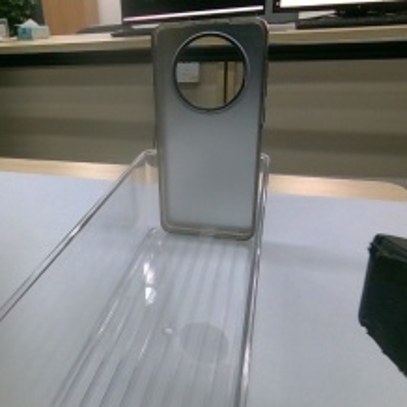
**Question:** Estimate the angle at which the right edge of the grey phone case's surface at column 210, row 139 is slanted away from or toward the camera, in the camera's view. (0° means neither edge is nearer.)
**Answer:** Toward by 8 degrees

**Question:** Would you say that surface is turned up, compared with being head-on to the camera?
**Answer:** No

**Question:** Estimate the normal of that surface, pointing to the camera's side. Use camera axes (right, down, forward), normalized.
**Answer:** (-0.16, 0.44, -0.88)

